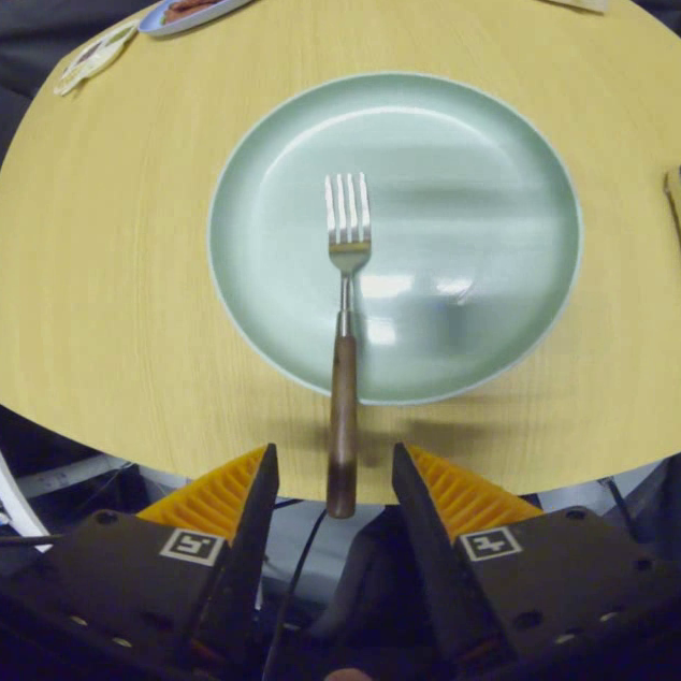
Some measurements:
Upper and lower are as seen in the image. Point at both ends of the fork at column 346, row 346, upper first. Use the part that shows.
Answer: column 349, row 173 and column 341, row 518
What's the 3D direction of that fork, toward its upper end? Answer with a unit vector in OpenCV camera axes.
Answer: (0.02, -0.98, 0.20)
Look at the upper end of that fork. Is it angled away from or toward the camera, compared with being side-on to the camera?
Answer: Away
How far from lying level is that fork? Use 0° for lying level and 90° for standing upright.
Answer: 16°
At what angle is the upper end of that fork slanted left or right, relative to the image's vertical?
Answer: Right by 1°
